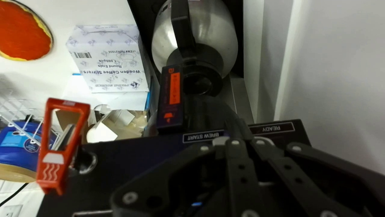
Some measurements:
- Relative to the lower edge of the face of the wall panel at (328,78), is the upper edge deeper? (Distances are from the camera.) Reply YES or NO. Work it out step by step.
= Normal (right, down, forward): [-0.97, 0.25, 0.07]
Result: NO
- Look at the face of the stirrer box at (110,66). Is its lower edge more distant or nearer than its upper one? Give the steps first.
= Normal (right, down, forward): [0.02, 0.79, -0.61]
Result: more distant
